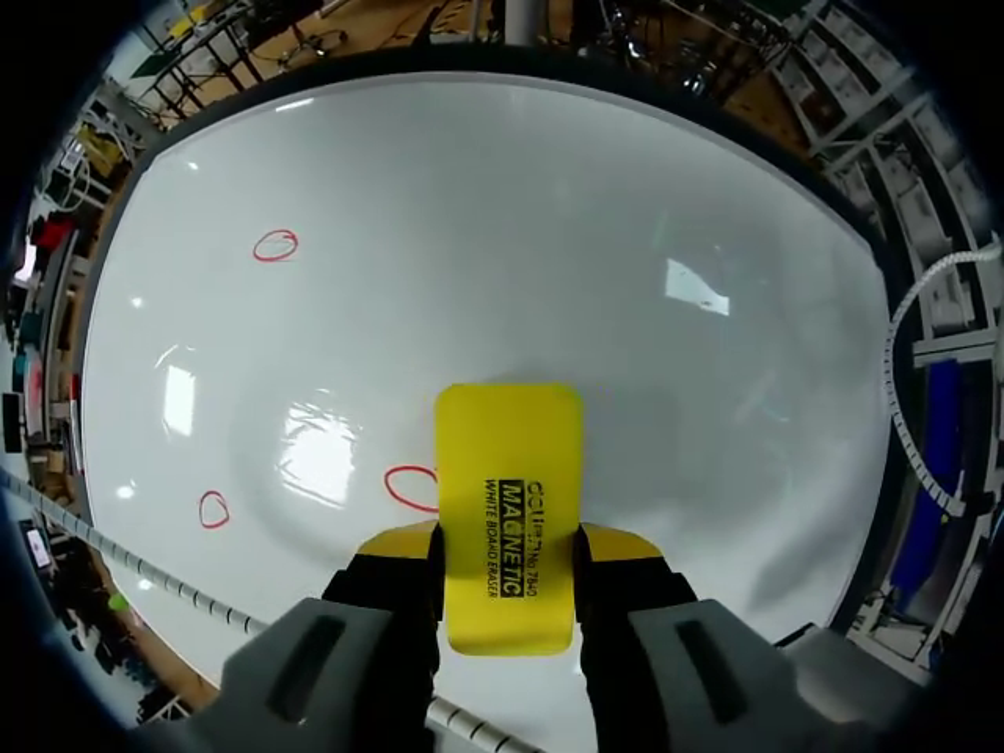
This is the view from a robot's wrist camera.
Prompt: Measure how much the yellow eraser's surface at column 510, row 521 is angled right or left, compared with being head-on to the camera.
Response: 0°.

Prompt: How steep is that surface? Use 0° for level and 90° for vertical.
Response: 4°.

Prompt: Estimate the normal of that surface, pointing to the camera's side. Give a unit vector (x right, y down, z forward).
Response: (-0.03, -0.14, -0.99)

